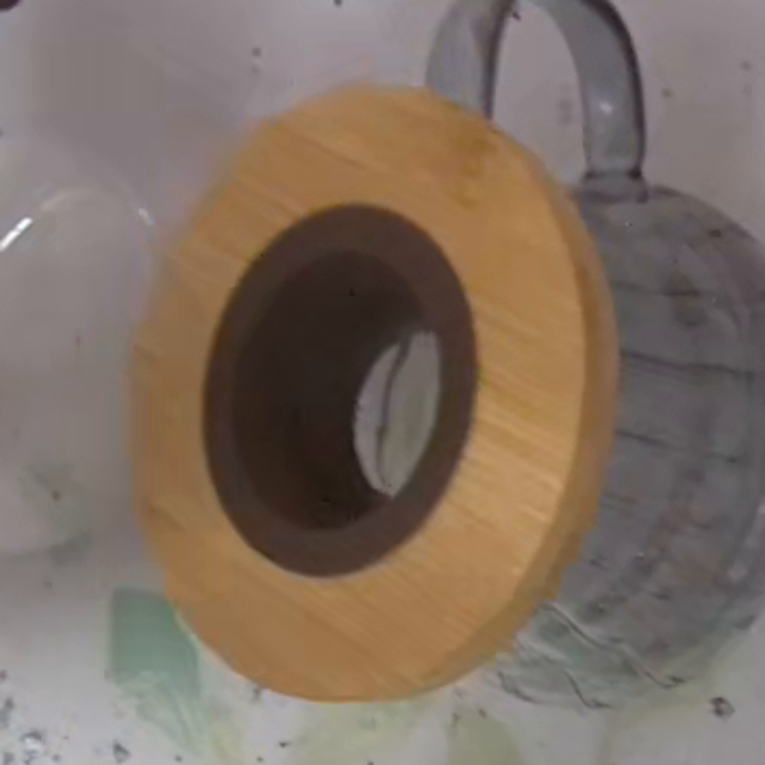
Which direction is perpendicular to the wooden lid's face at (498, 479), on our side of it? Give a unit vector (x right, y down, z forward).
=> (-0.60, -0.18, -0.78)
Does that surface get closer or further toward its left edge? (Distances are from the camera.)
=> further
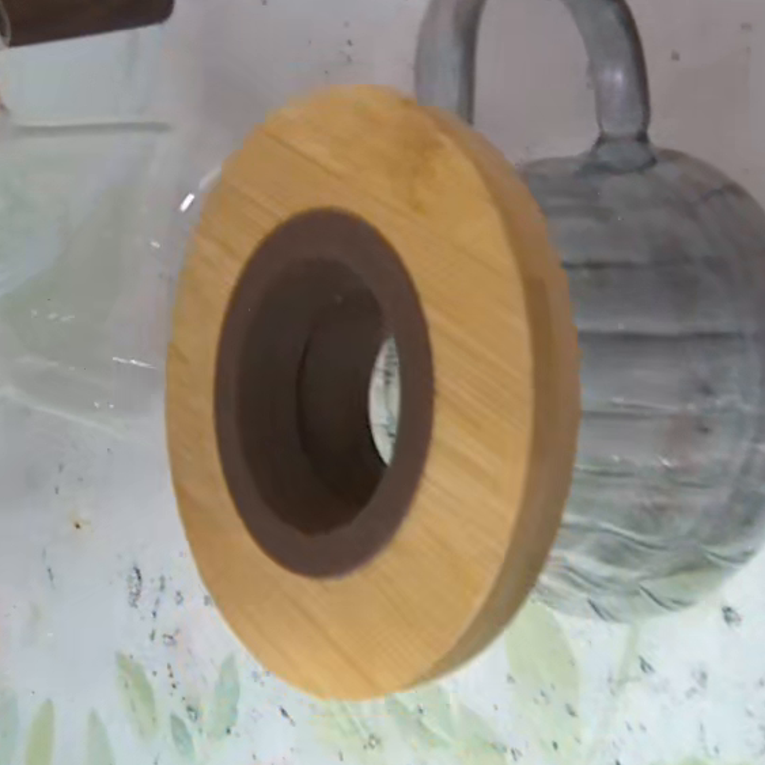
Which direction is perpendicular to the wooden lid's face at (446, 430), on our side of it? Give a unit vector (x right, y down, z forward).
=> (-0.75, -0.03, -0.66)
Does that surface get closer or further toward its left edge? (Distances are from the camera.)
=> further
